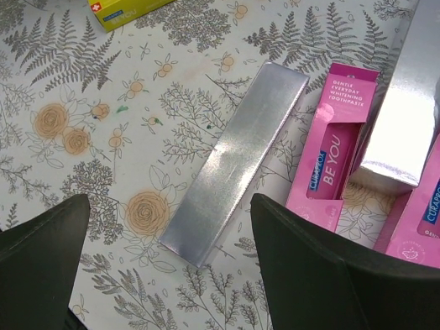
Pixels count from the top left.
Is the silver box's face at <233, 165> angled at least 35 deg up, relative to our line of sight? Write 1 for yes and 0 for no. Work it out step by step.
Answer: Normal (right, down, forward): (-0.09, -0.25, -0.96)
Result: 0
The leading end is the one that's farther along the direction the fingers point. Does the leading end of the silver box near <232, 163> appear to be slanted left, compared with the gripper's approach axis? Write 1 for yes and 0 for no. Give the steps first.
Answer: Ends: upper <288, 67>; lower <179, 256>
Axis, lower to upper (right, down, forward): (0.49, -0.85, 0.17)
Fingers: (-0.09, -0.78, 0.62)
Result: 0
